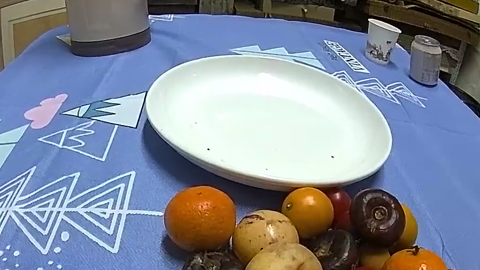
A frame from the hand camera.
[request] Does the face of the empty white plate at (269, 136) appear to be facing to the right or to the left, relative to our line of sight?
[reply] Right.
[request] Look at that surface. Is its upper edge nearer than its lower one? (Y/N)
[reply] N
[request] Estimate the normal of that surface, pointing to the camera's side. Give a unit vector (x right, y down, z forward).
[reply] x=0.10, y=-0.83, z=-0.55
